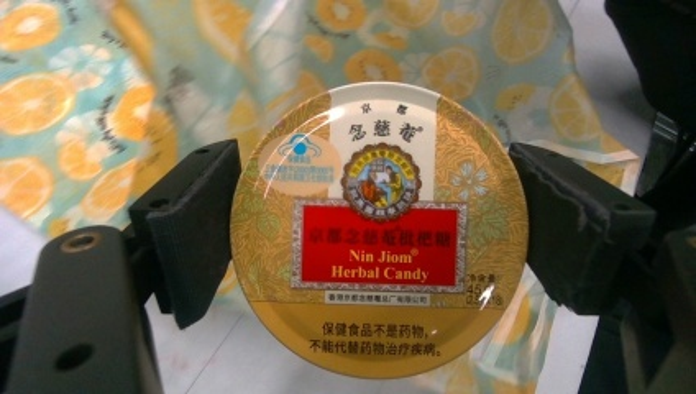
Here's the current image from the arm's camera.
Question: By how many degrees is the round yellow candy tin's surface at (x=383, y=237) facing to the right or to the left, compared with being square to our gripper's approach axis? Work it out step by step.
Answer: Normal (right, down, forward): [-0.01, 0.00, -1.00]
Fingers: [0.00, -0.30, 0.95]
Result: To the left by 1 deg

